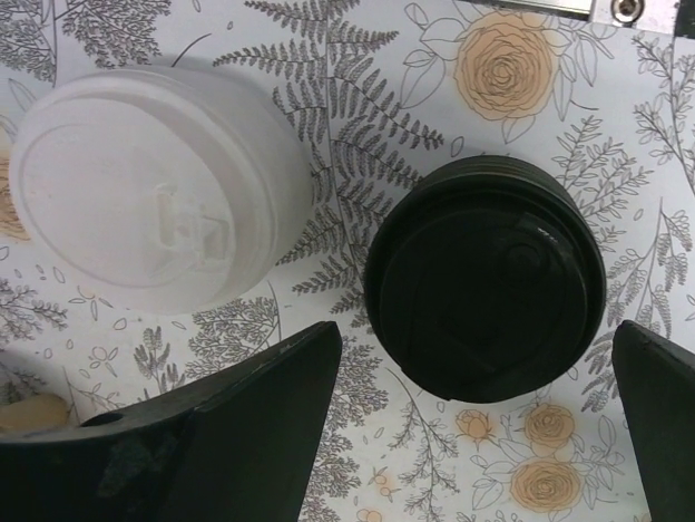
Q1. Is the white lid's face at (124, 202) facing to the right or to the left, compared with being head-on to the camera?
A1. To the left

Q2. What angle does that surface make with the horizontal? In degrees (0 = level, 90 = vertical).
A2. 4°

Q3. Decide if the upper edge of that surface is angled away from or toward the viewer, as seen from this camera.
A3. Toward the viewer

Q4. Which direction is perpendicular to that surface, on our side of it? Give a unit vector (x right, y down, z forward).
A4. x=-0.31, y=0.39, z=-0.86

